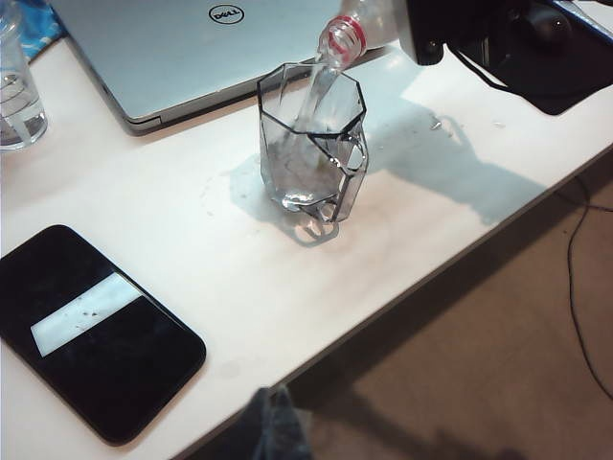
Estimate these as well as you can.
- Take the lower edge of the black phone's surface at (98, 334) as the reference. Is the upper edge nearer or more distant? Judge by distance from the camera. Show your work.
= Normal (right, down, forward): [0.10, -0.54, -0.84]
Result: more distant
